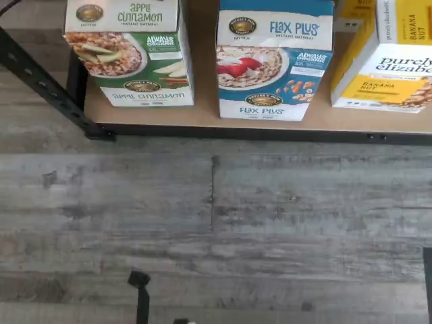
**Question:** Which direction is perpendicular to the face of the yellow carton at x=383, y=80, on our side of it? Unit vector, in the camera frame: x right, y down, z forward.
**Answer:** [-0.10, 0.97, -0.22]

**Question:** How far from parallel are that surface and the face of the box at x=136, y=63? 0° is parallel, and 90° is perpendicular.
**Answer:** 6°

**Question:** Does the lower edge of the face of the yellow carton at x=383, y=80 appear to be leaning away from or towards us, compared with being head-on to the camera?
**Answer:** away from us

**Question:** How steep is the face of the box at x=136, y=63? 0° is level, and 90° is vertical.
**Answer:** 86°

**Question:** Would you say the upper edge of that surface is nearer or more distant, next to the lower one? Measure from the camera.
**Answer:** nearer

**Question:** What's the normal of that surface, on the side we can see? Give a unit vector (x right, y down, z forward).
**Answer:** [0.00, 0.96, -0.27]

